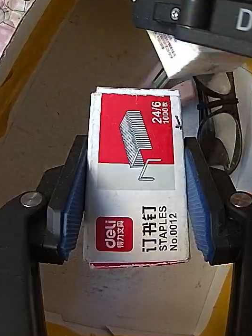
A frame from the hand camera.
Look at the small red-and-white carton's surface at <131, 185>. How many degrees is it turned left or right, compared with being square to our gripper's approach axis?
5° right
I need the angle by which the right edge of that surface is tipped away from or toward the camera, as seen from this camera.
4° away
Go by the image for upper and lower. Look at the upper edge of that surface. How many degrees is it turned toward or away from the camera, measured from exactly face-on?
7° away
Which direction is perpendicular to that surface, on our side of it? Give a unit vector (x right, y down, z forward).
(0.05, -0.18, -0.98)
